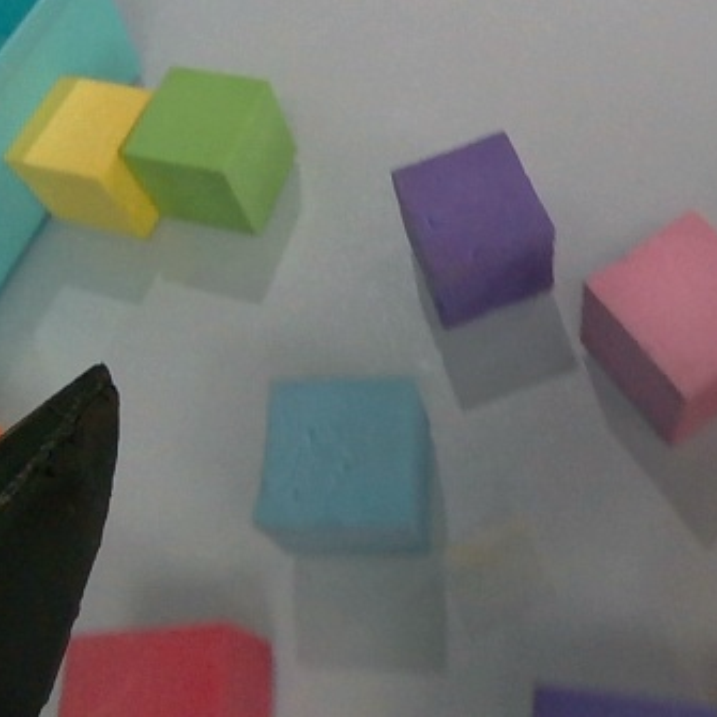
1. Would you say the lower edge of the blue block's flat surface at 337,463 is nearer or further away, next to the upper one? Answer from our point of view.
Nearer
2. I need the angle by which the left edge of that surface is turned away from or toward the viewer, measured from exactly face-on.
Away by 12°
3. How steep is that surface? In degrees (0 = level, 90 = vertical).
0°
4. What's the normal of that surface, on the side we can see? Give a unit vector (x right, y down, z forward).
x=-0.18, y=-0.40, z=-0.90
